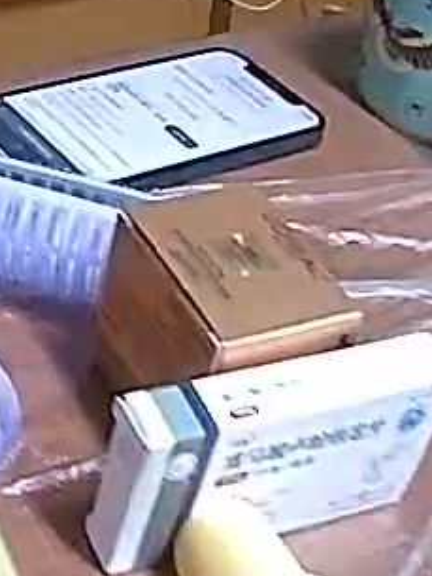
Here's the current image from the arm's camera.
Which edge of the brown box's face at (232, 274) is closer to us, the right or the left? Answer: Left
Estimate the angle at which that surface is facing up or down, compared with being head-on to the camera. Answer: Up by 52°
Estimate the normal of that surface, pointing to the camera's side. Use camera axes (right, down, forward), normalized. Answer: (0.23, -0.76, -0.61)
